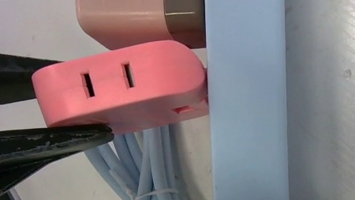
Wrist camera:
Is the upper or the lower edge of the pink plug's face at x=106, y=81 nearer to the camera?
Lower

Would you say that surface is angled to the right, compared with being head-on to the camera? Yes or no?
No

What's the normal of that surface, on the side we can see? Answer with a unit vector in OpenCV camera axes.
[-0.22, -0.13, -0.97]

